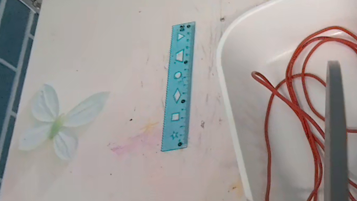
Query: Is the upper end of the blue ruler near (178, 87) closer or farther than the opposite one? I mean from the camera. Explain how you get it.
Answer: Ends: upper (184, 20); lower (173, 152)
Axis, lower to upper (right, down, forward): [0.09, -0.87, 0.48]
Result: Farther.
